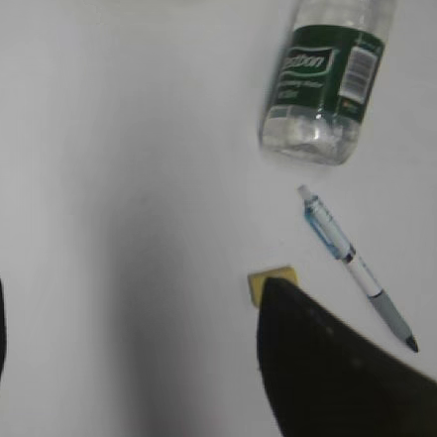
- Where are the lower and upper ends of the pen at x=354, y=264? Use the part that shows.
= x=417, y=351 and x=298, y=188
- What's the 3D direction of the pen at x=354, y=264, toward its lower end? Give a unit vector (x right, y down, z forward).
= [0.57, 0.78, 0.27]
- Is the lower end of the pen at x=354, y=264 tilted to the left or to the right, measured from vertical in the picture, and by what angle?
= to the right by 36 deg
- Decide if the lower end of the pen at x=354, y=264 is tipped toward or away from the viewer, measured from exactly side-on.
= away from the viewer
